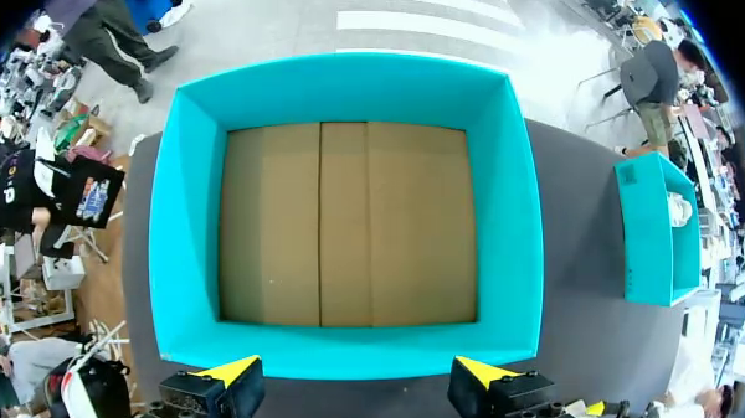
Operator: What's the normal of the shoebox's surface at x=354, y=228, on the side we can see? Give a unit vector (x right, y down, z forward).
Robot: x=0.07, y=-0.19, z=-0.98
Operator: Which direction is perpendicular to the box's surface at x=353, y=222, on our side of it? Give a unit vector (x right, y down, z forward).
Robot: x=0.07, y=-0.19, z=-0.98
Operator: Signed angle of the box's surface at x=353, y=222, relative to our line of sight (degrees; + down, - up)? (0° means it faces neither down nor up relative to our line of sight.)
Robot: -8
